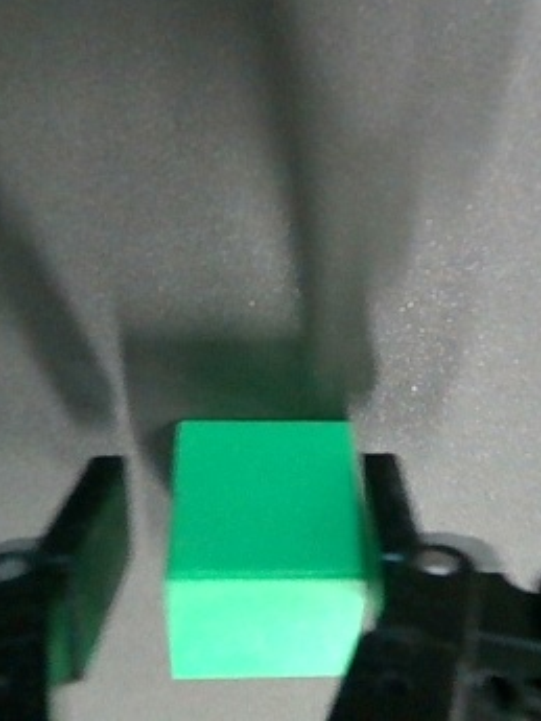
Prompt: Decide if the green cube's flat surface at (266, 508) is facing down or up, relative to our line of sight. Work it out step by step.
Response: Normal (right, down, forward): x=0.01, y=-0.71, z=-0.70
Result: up

